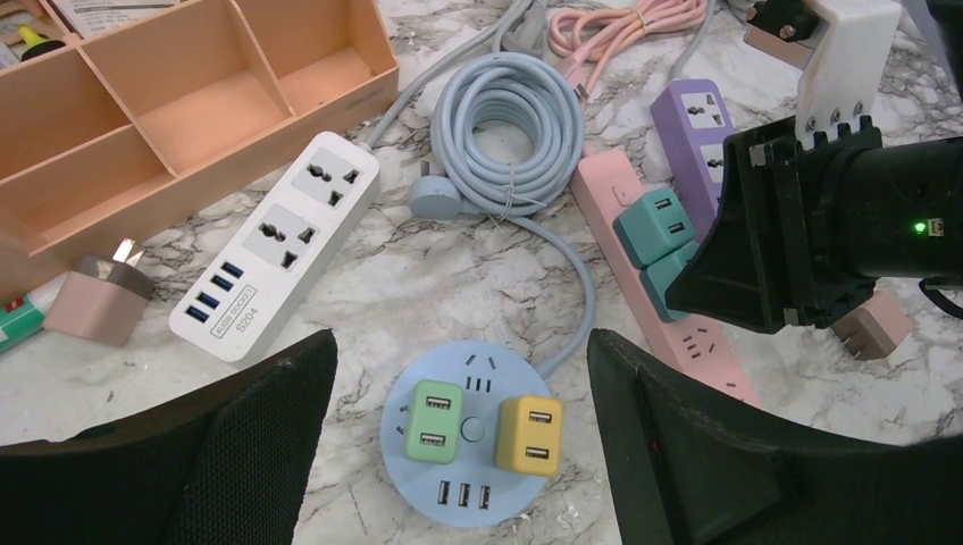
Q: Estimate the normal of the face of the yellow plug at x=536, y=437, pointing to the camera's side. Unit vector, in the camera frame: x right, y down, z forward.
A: (0.21, -0.32, -0.93)
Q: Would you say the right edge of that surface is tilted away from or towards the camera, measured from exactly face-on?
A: away from the camera
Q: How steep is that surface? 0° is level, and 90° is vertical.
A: 1°
